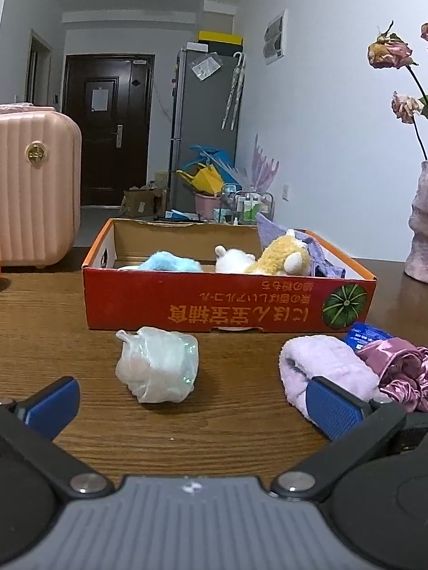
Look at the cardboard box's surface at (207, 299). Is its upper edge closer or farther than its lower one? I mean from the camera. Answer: closer
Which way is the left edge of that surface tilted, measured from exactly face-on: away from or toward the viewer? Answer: toward
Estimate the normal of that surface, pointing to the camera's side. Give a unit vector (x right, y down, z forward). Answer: [0.14, 0.44, -0.88]
